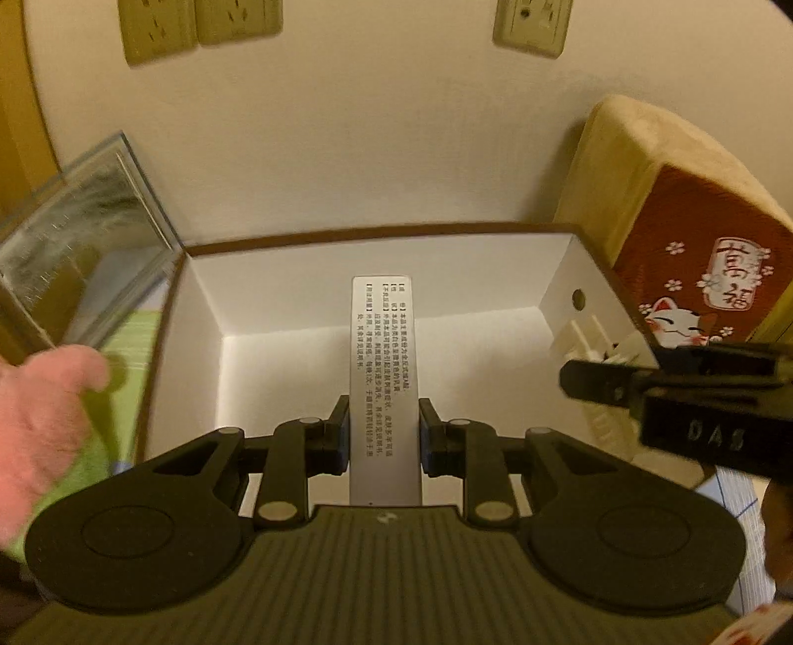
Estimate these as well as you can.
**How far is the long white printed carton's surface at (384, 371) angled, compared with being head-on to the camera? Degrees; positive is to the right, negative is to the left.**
0

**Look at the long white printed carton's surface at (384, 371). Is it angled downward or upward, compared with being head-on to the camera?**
upward

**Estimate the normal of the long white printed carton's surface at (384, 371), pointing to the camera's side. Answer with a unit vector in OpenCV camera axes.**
(0.02, -0.42, -0.91)

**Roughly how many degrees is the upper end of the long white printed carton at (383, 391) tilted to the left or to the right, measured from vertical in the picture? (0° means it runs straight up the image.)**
to the left by 1°

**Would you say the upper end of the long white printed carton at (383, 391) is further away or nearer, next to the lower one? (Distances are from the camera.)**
further away

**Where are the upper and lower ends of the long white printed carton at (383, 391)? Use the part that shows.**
(381, 275) and (385, 506)

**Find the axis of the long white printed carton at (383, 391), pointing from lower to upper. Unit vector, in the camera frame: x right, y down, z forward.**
(-0.03, -0.91, 0.41)

